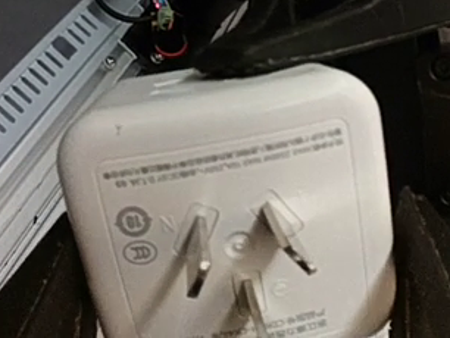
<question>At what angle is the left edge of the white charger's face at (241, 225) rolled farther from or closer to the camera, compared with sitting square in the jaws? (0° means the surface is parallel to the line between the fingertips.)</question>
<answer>closer to the camera by 5°</answer>
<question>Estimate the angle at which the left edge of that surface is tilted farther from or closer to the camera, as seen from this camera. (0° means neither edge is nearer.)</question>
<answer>closer to the camera by 7°</answer>
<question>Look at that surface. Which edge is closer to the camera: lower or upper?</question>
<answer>the upper edge</answer>
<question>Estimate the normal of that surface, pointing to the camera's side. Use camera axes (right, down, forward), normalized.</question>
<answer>x=0.08, y=0.29, z=-0.95</answer>
